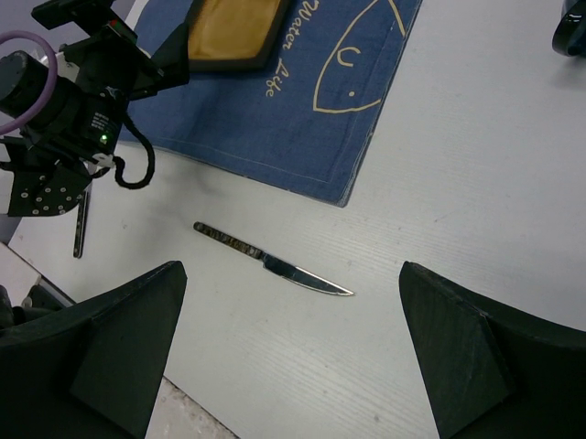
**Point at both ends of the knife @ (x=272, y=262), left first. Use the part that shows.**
(x=194, y=224) and (x=351, y=301)

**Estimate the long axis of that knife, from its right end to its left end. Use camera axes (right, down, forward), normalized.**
(-0.81, -0.33, 0.48)

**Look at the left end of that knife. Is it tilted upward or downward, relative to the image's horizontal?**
Up

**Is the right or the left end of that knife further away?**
Left

